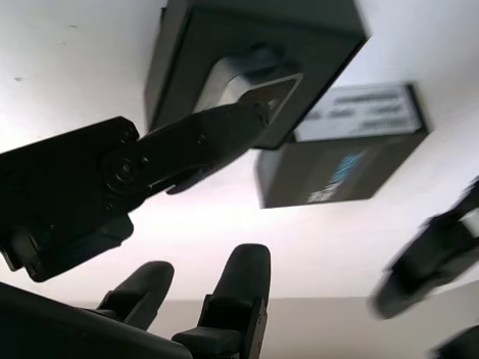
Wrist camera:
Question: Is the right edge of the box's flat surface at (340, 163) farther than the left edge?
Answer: yes

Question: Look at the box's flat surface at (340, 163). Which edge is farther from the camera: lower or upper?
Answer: lower

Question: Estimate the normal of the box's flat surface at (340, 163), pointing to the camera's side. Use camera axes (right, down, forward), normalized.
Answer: (0.17, 0.83, -0.53)

